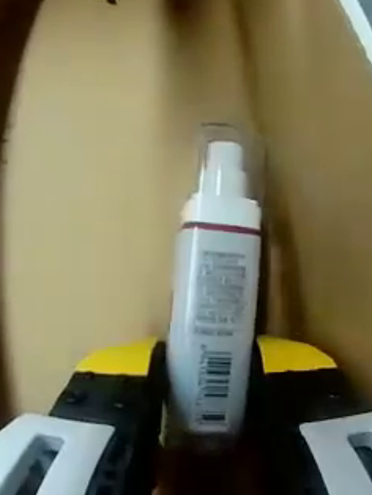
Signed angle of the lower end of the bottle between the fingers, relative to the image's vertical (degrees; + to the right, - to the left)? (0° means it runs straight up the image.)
-5
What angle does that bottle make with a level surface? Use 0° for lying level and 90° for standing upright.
7°
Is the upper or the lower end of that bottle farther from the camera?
Upper
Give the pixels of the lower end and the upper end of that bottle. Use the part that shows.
(200, 439) and (228, 139)
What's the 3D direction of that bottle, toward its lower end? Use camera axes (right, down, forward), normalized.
x=-0.12, y=0.95, z=-0.27
